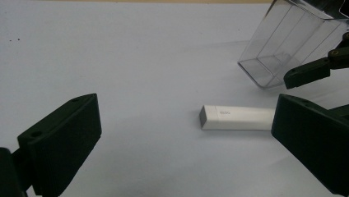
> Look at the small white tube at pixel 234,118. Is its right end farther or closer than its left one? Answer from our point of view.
Farther
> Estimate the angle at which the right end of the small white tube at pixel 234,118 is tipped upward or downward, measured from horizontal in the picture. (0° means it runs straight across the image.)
Down by 3°
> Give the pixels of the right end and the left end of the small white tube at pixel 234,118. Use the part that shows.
274,120 and 199,117
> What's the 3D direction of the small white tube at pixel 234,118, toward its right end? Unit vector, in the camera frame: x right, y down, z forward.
[0.98, 0.06, 0.17]
